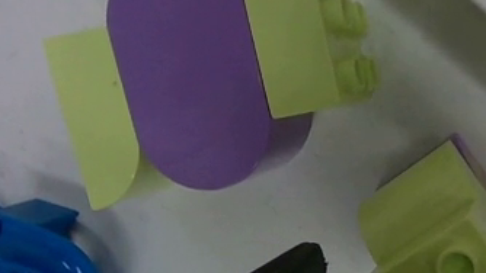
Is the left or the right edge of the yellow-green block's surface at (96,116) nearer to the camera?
Right

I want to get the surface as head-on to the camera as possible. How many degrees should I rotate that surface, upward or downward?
Turn it 8° up

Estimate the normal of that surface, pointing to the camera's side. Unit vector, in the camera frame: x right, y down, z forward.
(-0.43, 0.13, -0.90)

